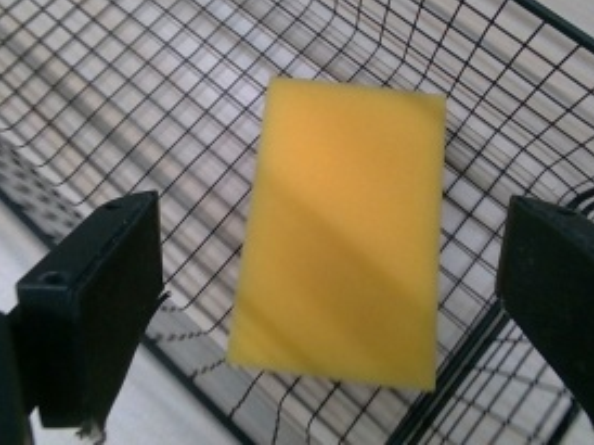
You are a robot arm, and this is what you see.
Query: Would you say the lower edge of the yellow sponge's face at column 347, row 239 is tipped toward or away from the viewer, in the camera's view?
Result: Toward the viewer
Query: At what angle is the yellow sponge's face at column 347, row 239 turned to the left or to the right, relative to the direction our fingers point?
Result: 2 deg to the left
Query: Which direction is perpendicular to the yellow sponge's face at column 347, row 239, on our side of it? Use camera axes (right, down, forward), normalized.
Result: [0.01, -0.22, -0.98]
